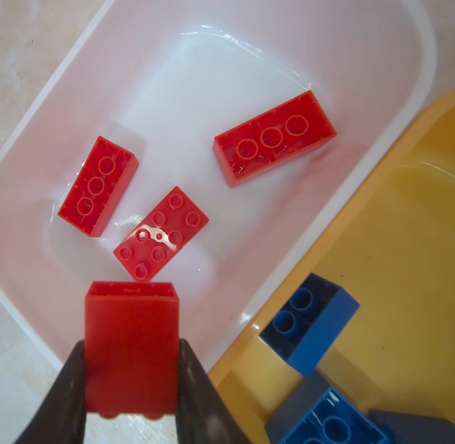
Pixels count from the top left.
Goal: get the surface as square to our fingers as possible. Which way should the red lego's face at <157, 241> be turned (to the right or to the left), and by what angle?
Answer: turn it right by 16 degrees
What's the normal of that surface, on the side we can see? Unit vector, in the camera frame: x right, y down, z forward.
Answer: x=0.15, y=-0.08, z=-0.99
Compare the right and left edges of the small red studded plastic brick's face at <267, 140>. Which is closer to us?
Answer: left
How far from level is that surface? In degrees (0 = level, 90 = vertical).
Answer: 2 degrees
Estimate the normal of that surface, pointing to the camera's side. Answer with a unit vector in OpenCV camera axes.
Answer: x=0.14, y=-0.05, z=-0.99
